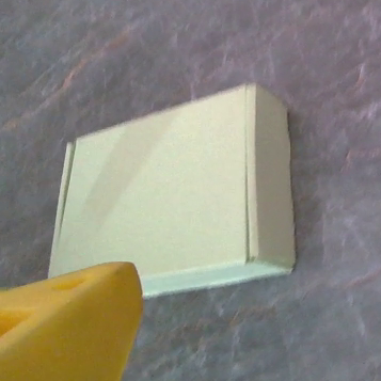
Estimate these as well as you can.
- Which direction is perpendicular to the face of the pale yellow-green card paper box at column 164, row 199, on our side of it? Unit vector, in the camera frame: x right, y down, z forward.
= (-0.64, -0.23, -0.73)
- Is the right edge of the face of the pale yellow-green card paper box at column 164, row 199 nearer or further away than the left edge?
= Nearer.
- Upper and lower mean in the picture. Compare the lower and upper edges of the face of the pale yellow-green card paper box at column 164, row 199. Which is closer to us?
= Lower.
